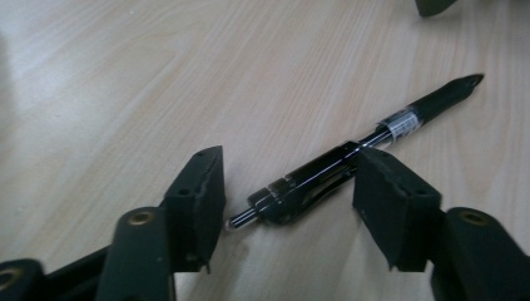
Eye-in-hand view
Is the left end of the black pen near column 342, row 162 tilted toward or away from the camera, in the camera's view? Toward the camera.
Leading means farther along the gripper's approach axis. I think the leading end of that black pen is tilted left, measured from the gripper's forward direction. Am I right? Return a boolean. False
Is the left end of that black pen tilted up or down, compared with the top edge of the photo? Down.
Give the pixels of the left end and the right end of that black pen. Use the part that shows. column 230, row 234 and column 480, row 73
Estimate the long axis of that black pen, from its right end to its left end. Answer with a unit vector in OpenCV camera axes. [-0.83, 0.47, -0.30]
